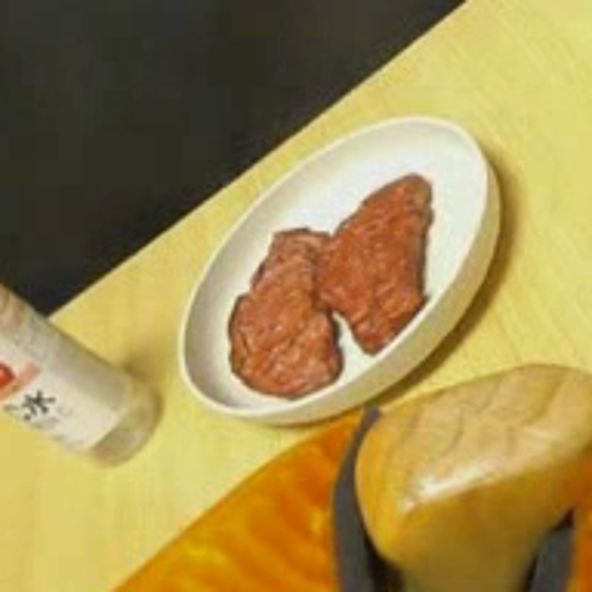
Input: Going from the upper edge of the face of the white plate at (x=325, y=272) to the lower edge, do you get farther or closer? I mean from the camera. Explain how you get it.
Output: Normal (right, down, forward): x=-0.64, y=-0.54, z=-0.55
Result: Closer.
